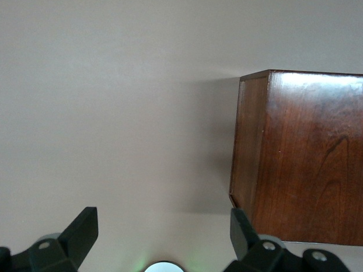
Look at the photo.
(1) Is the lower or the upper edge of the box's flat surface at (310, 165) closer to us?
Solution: the upper edge
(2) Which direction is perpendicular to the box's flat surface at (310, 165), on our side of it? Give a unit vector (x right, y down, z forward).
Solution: (0.00, 0.18, -0.98)
